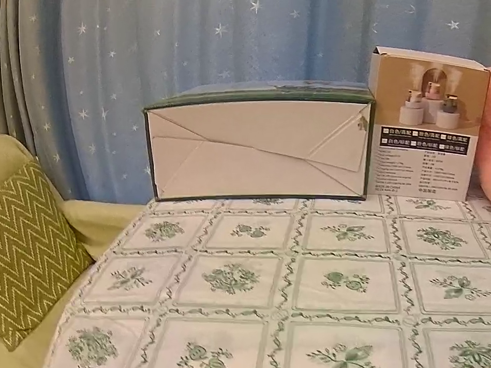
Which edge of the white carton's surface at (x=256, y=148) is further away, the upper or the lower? the lower edge
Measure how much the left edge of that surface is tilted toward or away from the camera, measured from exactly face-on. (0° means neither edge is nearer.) 11 degrees away from the camera
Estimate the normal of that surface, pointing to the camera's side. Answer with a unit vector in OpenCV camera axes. [-0.21, 0.31, -0.93]
